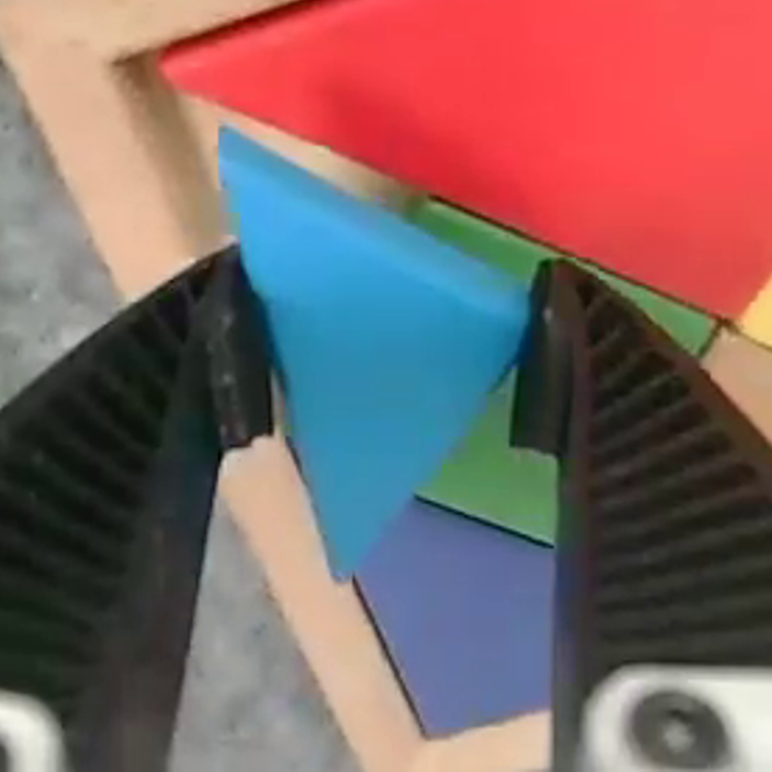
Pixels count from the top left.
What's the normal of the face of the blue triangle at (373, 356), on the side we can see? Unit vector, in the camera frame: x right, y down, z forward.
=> x=-0.08, y=0.57, z=-0.82
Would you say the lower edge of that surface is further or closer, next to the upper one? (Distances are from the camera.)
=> Further.
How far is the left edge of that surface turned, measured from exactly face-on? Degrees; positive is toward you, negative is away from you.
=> -6
